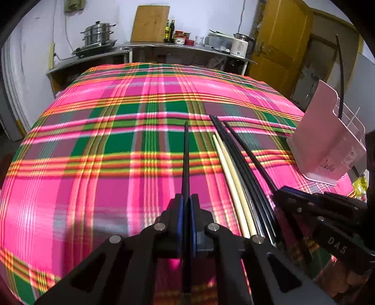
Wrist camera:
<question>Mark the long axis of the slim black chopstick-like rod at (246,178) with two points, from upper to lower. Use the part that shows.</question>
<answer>(212,114) and (273,244)</answer>
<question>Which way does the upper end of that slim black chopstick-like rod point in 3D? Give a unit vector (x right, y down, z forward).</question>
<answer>[-0.22, -0.74, 0.64]</answer>
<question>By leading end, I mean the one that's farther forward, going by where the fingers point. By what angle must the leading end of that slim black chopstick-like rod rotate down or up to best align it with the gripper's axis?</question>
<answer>turn it 37° down</answer>
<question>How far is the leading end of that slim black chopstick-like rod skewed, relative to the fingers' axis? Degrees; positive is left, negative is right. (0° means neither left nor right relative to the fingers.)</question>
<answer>15</answer>
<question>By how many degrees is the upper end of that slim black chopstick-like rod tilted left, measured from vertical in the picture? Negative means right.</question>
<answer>25</answer>
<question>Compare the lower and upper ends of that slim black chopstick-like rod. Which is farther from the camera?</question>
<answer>upper</answer>
